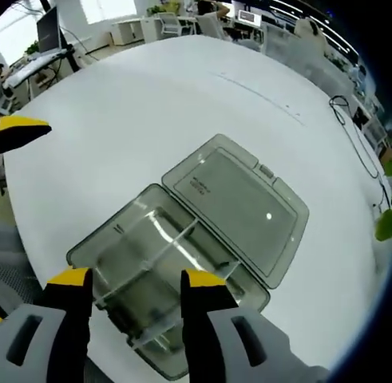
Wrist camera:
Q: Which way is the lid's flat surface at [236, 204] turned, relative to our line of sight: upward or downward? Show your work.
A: Normal (right, down, forward): x=0.16, y=-0.50, z=-0.85
Result: up
